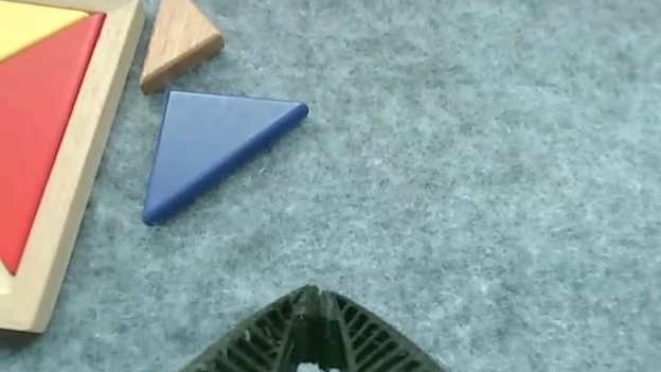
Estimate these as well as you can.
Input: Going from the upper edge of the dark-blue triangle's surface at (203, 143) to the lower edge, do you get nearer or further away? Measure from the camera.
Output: nearer
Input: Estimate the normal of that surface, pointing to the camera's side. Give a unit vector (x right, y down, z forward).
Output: x=0.01, y=-0.35, z=-0.93
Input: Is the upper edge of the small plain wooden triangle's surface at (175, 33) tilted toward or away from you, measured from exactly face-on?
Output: away from me
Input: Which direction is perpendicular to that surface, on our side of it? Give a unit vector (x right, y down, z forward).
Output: x=0.00, y=-0.36, z=-0.93
